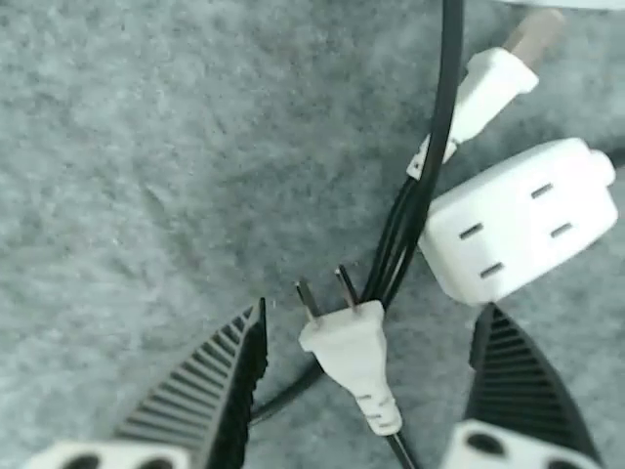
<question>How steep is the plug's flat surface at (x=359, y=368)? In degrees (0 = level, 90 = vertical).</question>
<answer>14°</answer>
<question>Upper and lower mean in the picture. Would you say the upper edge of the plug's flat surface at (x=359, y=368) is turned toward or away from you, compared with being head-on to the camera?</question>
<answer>Toward</answer>
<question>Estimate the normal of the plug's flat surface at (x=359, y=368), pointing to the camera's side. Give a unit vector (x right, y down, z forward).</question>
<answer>x=-0.06, y=0.32, z=-0.95</answer>
